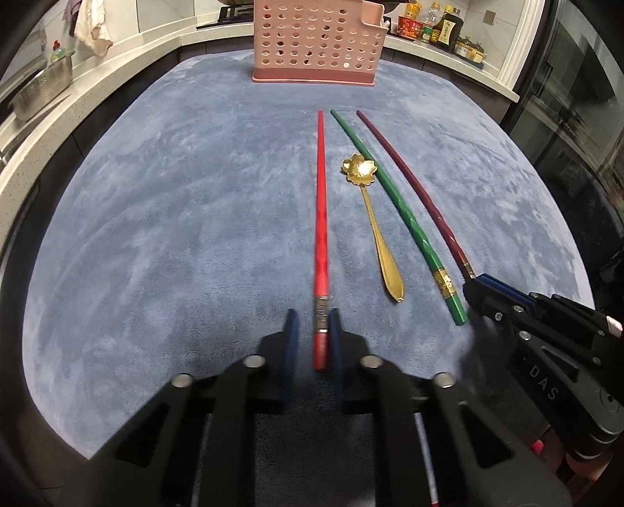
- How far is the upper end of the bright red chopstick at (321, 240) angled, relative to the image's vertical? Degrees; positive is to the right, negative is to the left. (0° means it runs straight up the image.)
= 0
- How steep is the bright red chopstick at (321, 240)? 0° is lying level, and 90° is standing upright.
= 0 degrees.
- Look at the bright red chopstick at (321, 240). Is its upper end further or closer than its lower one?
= Further.
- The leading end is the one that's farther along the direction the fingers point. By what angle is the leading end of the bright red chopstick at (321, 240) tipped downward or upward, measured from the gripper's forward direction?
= Upward by 46 degrees.
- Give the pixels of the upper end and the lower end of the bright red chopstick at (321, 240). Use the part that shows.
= (320, 110) and (320, 370)
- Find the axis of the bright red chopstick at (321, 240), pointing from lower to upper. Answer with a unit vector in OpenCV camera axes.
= x=0.02, y=-0.87, z=0.49
